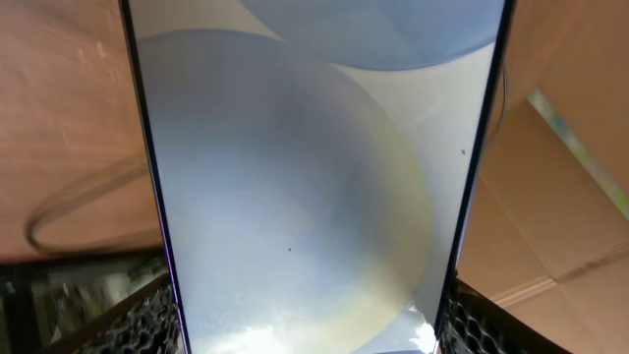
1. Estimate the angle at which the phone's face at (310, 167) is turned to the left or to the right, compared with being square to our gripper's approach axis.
right by 2°
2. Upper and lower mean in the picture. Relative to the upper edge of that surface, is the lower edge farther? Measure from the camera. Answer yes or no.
yes
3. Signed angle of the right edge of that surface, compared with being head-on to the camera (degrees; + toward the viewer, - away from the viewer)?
-1
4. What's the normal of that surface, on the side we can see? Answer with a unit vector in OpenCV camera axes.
[0.02, 0.35, -0.94]
